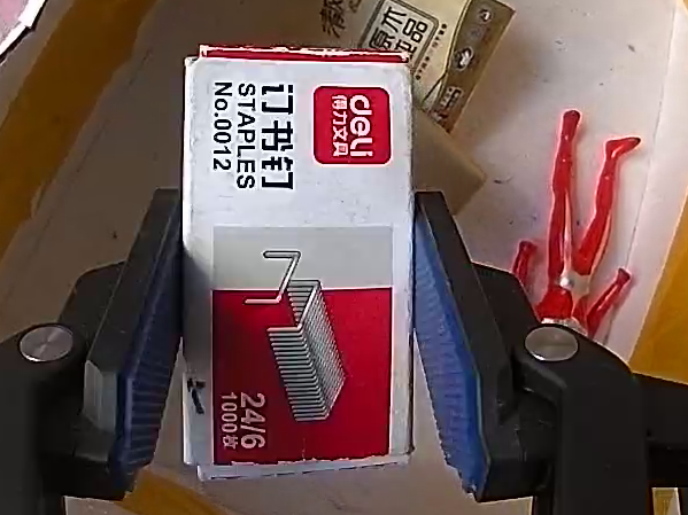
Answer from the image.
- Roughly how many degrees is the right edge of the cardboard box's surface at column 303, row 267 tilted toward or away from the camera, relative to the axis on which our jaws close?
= away by 7 degrees
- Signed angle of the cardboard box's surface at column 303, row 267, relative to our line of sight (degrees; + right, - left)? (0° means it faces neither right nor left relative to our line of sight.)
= 8
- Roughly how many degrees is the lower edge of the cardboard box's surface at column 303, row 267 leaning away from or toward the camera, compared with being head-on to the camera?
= away by 5 degrees
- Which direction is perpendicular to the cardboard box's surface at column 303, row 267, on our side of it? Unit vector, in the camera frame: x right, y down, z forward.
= x=0.20, y=0.07, z=-0.98
